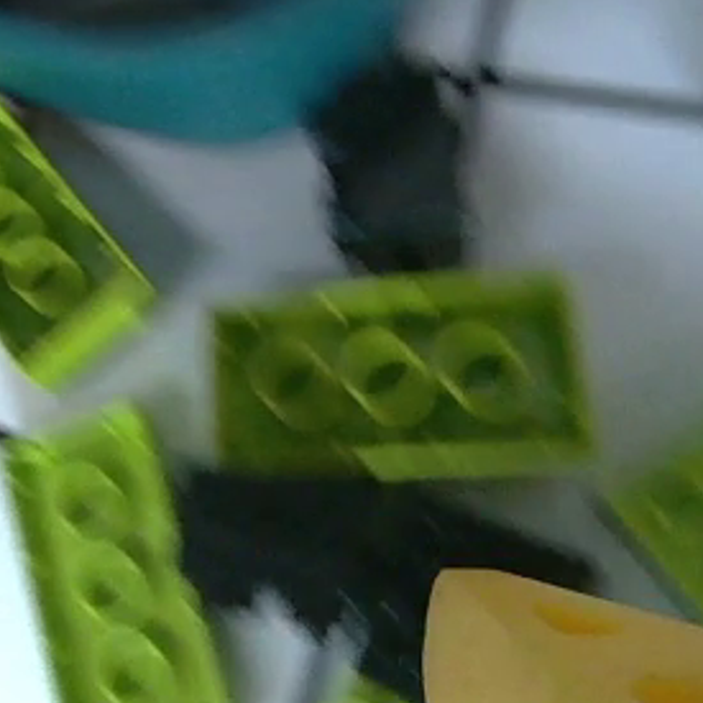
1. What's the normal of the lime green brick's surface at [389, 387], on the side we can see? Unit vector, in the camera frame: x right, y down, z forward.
(-0.11, -0.28, -0.95)
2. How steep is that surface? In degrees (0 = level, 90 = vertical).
3°
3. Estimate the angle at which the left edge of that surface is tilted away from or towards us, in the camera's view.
4° away
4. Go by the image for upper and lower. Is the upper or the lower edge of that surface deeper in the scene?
upper
